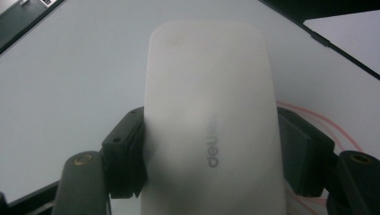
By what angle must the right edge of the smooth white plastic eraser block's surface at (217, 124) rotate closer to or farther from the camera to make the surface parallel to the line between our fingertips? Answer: 0 deg
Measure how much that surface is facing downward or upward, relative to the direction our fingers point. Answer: 31 deg up
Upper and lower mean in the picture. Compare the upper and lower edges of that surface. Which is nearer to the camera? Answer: lower
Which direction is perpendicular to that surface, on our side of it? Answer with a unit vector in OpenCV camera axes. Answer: x=-0.01, y=-0.23, z=-0.97
